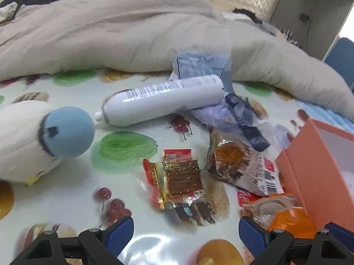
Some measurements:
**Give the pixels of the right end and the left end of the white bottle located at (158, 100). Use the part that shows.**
(223, 87) and (95, 119)

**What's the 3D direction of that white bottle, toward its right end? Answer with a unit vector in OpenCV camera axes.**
x=0.91, y=-0.27, z=0.30

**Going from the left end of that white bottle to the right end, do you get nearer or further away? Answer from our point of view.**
further away

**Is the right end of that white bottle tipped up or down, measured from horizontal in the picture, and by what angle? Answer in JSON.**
{"direction": "up", "degrees": 14}

